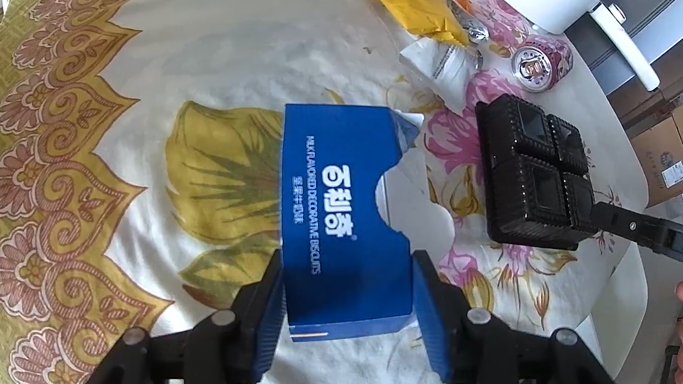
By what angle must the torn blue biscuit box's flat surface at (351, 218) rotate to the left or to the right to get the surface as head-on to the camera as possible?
Turn it left by 10 degrees.
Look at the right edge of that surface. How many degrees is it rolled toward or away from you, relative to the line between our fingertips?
Away by 8 degrees.
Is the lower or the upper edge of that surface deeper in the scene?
Upper.
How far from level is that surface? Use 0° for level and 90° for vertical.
8 degrees.
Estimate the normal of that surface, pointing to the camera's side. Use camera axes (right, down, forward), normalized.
x=0.13, y=-0.28, z=-0.95
